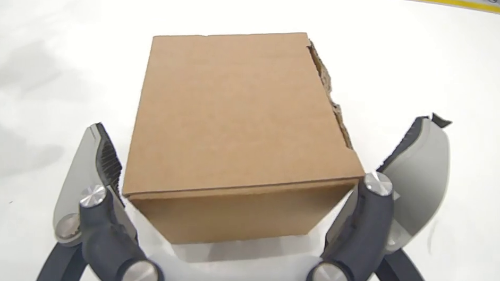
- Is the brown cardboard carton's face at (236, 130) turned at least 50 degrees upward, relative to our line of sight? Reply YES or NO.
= NO
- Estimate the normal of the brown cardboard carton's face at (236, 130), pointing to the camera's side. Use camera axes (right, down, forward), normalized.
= (0.02, -0.50, -0.87)
